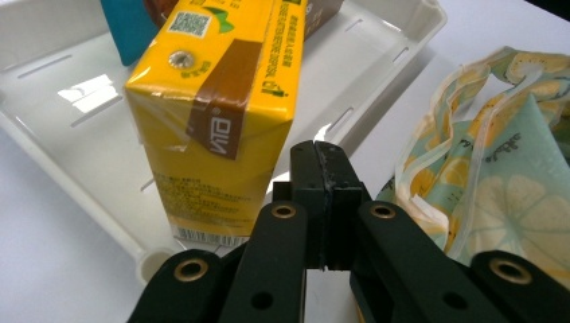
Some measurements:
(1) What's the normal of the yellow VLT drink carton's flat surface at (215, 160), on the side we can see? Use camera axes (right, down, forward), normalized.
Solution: x=-0.07, y=0.81, z=-0.59
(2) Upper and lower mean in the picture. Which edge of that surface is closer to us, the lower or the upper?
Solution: Upper
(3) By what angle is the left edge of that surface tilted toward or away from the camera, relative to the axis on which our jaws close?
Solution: 4° away
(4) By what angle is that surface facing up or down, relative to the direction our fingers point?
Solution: 37° down
